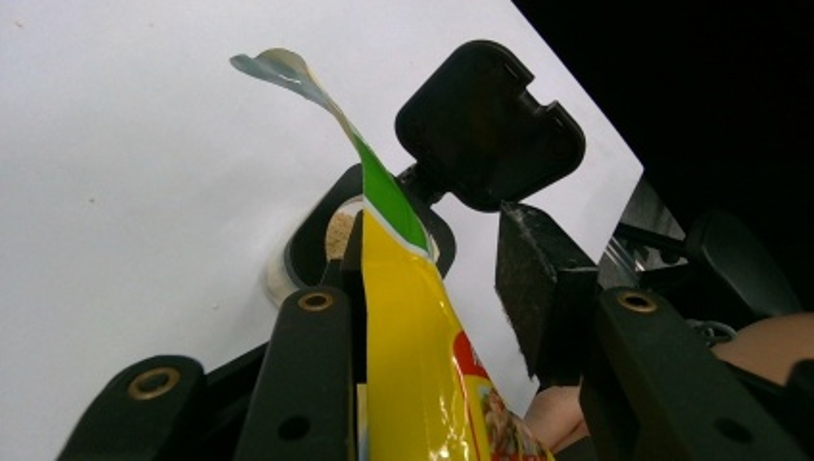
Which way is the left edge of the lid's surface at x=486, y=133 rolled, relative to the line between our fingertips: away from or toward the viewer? away
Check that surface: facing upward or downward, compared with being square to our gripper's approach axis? down
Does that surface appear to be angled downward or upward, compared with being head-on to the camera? down
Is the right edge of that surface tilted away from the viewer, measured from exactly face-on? no
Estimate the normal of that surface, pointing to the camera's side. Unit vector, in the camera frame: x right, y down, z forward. x=-0.40, y=0.65, z=-0.64
